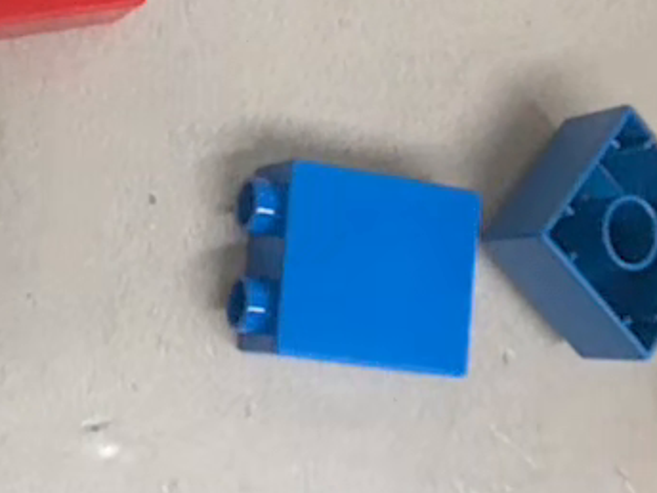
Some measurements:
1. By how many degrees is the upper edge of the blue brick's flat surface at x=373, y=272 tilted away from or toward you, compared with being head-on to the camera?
Away by 3 degrees.
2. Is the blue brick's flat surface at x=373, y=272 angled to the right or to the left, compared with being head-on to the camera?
Right.
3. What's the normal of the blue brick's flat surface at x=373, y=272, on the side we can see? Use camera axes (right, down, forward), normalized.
x=0.45, y=-0.06, z=-0.89
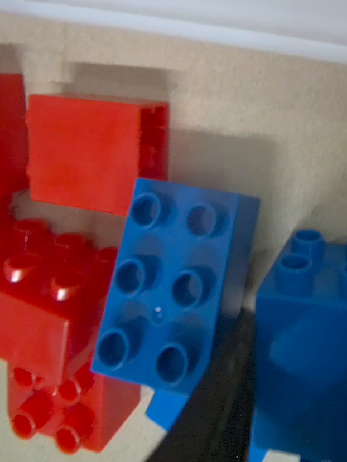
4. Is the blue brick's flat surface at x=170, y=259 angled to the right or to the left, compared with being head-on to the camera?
Left.
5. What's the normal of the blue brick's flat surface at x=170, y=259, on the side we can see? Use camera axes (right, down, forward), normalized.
x=-0.51, y=-0.08, z=-0.86
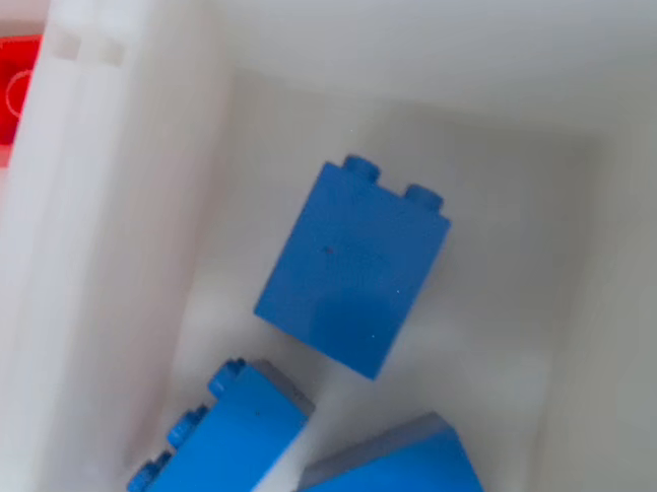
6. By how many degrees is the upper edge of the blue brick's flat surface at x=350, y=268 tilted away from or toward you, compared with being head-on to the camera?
Away by 6 degrees.
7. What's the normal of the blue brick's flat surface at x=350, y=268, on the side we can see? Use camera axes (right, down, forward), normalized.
x=-0.02, y=-0.14, z=-0.99
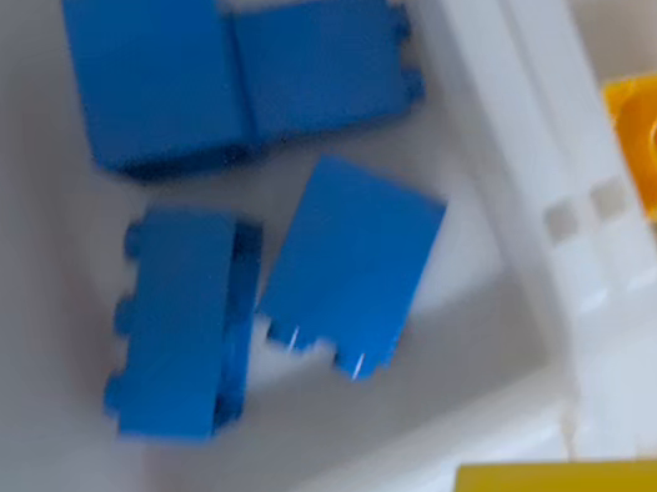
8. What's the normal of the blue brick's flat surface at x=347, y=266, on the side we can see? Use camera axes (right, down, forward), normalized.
x=-0.13, y=-0.05, z=-0.99
